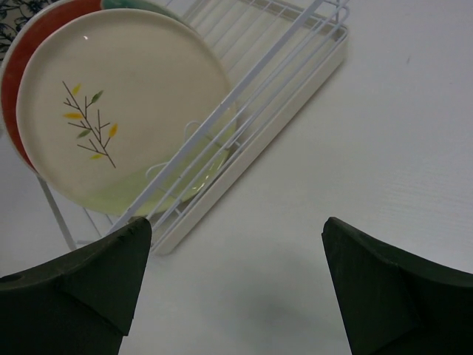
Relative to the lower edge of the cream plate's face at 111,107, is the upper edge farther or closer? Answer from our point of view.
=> closer
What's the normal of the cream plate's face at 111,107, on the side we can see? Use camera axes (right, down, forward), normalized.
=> x=0.43, y=0.42, z=-0.80
